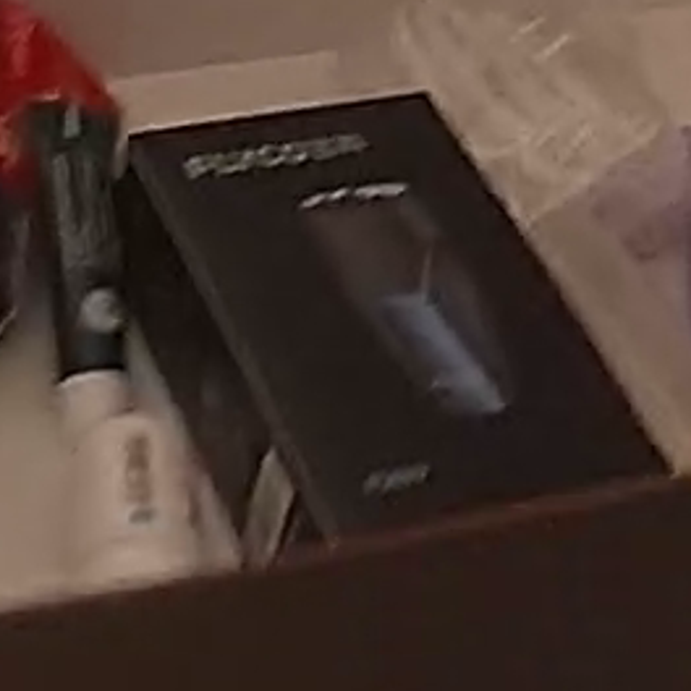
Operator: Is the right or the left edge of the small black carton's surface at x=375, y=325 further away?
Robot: Right.
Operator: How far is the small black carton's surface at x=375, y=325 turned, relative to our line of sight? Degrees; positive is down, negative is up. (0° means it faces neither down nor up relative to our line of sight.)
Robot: -46
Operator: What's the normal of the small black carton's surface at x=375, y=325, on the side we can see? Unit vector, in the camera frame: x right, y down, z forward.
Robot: [0.20, -0.69, -0.69]
